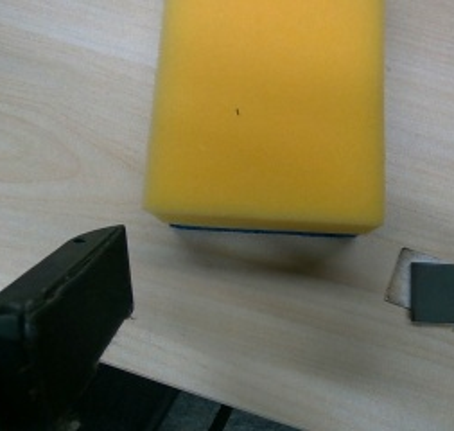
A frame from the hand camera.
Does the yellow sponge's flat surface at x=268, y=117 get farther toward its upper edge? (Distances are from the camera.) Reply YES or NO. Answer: YES
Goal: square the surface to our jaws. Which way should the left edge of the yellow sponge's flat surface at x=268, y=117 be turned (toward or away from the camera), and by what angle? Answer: 0°
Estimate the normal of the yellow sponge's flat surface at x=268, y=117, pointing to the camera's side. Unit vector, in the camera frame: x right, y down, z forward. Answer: [-0.11, -0.18, -0.98]
